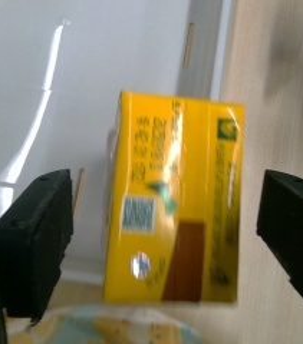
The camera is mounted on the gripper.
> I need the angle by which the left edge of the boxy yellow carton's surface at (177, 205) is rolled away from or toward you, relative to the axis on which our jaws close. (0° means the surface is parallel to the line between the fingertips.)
4 degrees toward
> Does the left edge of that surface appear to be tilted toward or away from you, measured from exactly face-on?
Toward
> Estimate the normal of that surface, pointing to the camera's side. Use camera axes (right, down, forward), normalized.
x=0.12, y=-0.13, z=-0.98
